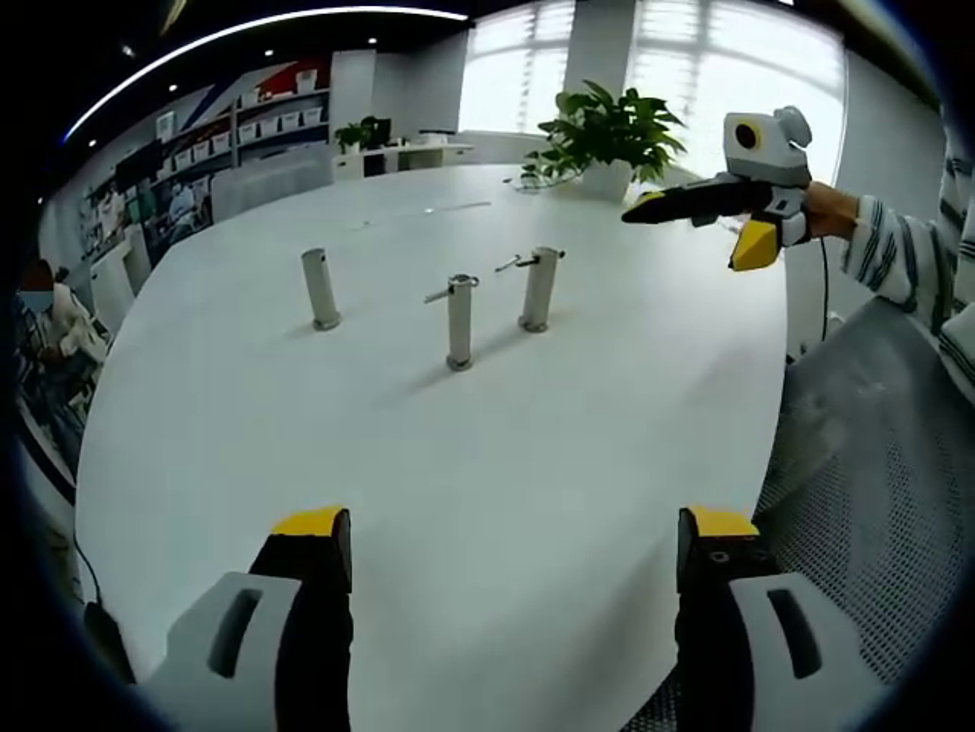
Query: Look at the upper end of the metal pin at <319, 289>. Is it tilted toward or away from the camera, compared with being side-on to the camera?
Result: toward
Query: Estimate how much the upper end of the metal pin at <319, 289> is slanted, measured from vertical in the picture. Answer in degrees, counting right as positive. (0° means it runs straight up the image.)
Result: -12
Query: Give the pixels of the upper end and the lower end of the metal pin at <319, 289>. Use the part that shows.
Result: <312, 249> and <329, 329>
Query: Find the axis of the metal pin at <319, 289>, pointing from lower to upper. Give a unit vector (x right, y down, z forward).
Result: (0.05, -0.76, -0.65)
